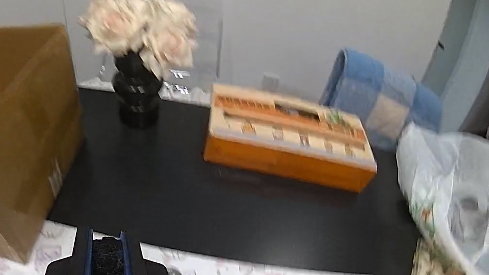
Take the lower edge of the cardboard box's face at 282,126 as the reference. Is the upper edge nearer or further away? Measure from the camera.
Further away
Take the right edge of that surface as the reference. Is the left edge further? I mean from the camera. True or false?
False
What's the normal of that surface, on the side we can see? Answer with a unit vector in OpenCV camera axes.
(0.25, -0.68, -0.69)
